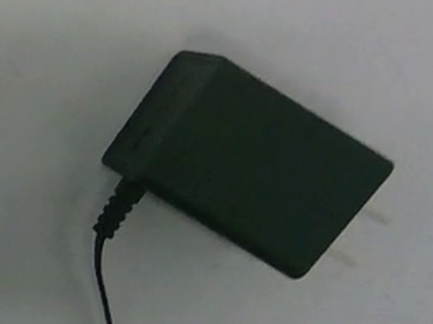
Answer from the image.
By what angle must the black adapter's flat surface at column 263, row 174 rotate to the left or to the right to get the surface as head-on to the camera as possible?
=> turn it 30° left
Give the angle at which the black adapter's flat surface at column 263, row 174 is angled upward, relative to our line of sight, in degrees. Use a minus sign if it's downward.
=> -11
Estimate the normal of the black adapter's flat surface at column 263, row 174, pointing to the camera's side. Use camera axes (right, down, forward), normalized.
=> (0.45, 0.15, -0.88)
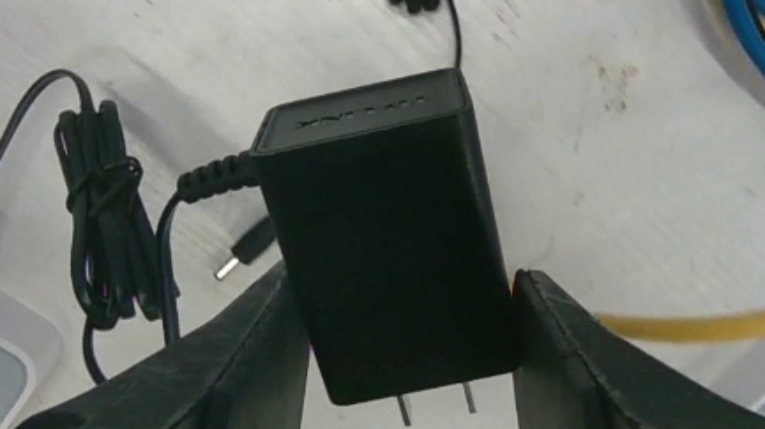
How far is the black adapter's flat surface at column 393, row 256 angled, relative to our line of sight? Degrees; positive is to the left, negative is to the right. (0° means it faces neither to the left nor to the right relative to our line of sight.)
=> 3
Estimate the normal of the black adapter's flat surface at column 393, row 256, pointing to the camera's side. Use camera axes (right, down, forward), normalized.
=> (-0.07, 0.36, -0.93)
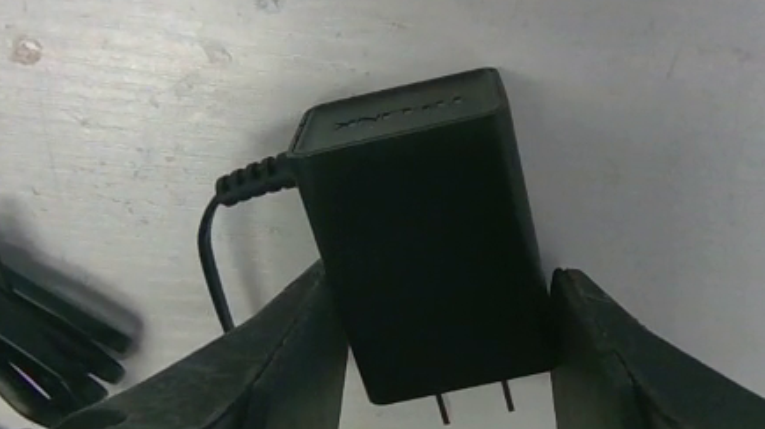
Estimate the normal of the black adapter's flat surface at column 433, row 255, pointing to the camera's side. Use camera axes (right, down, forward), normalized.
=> (-0.06, 0.47, -0.88)
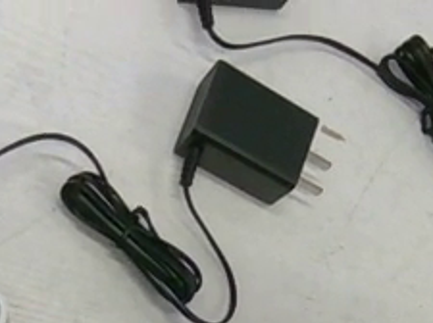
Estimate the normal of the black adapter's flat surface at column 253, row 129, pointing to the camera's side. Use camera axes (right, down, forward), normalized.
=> (0.37, -0.33, -0.87)
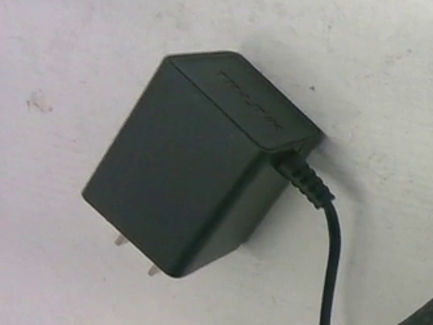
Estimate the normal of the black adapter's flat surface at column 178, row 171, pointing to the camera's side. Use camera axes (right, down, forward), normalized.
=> (-0.63, 0.23, -0.74)
